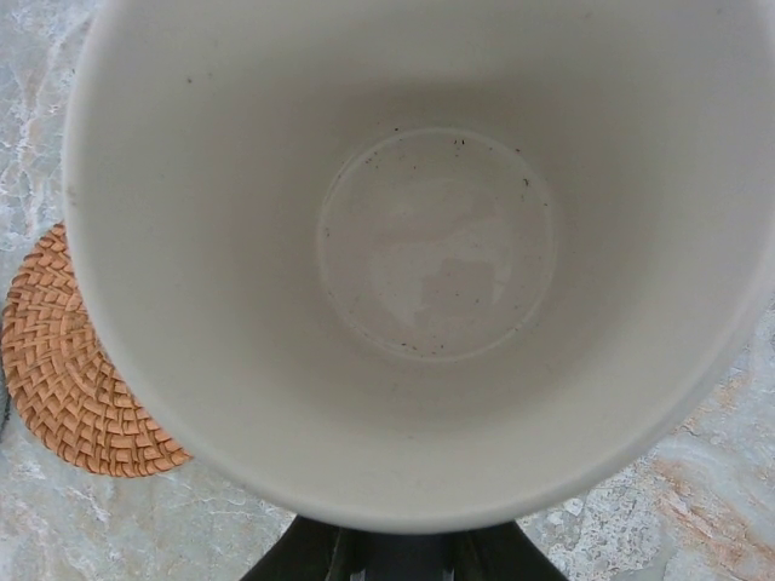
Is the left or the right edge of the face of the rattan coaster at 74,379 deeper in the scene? Left.
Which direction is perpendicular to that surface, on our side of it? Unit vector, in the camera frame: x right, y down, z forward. (-0.12, -0.08, -0.99)
